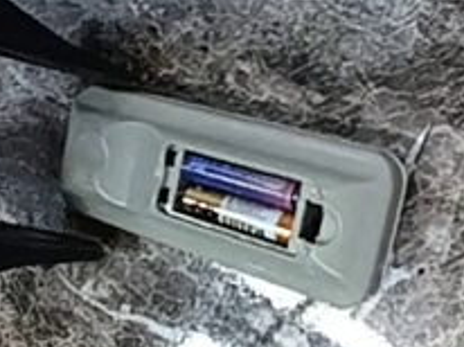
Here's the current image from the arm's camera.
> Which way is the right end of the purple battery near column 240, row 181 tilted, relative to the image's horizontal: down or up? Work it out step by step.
Ends: right column 298, row 198; left column 182, row 165
Result: down
